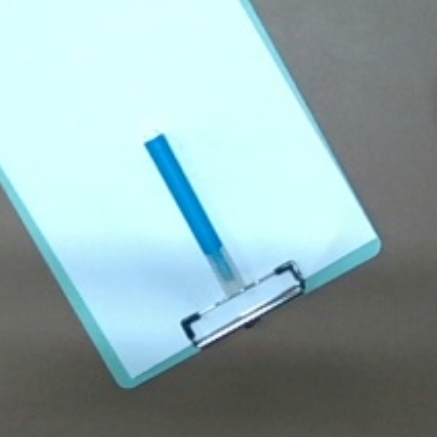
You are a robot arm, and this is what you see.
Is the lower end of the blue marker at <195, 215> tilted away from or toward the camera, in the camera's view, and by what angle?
9° away.
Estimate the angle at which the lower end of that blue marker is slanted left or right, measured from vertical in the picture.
28° right.
